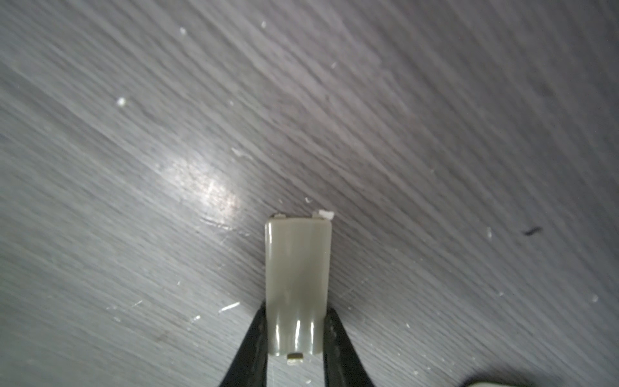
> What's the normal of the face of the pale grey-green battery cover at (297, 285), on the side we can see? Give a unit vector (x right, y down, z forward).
(0.09, 0.20, -0.98)
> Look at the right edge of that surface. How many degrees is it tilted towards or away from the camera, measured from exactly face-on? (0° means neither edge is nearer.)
Away from the camera by 3 deg
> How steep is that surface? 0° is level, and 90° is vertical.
10 deg
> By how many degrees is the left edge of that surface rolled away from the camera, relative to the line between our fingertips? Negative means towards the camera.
-1
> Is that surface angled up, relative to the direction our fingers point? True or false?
True
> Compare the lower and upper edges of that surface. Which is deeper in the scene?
The lower edge
